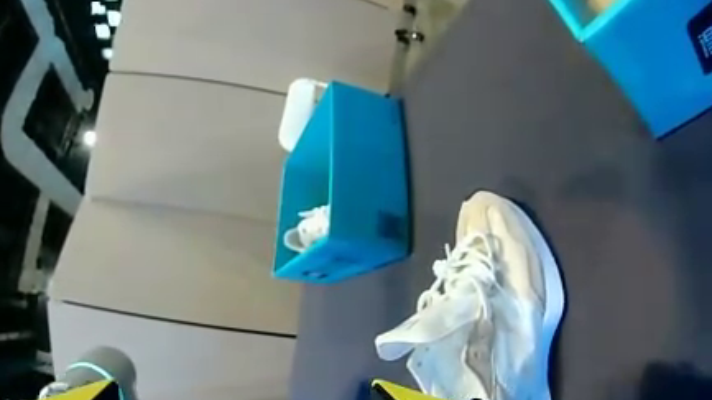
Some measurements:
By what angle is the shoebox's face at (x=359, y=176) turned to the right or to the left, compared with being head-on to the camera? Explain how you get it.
Normal (right, down, forward): (0.43, -0.35, -0.83)
Result: 29 degrees right
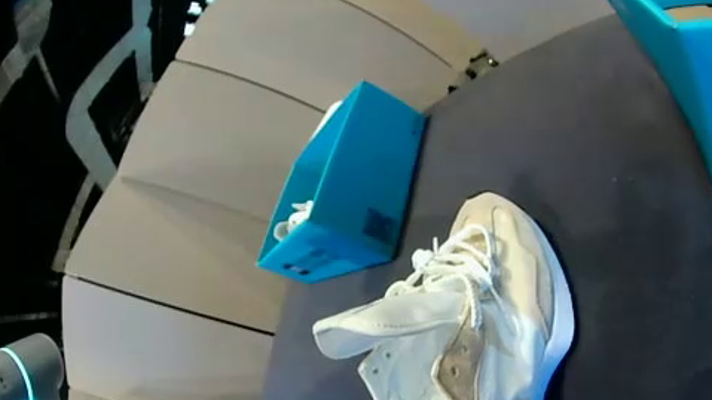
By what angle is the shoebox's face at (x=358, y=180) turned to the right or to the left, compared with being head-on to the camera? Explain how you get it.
Normal (right, down, forward): (0.47, -0.32, -0.82)
Result: 31 degrees right
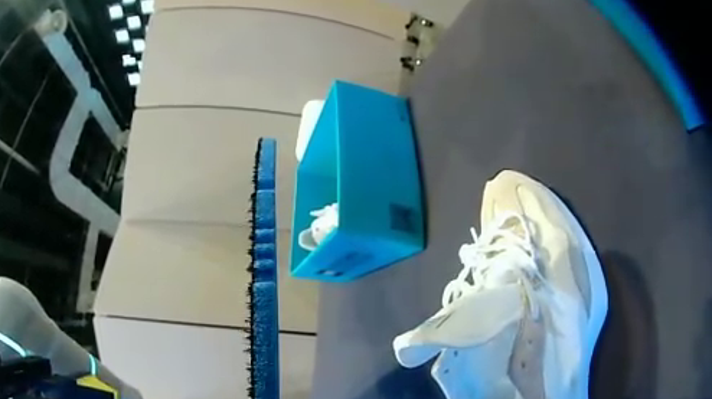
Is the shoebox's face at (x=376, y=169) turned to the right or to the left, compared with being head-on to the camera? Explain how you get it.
Normal (right, down, forward): (0.38, -0.40, -0.83)
Result: right
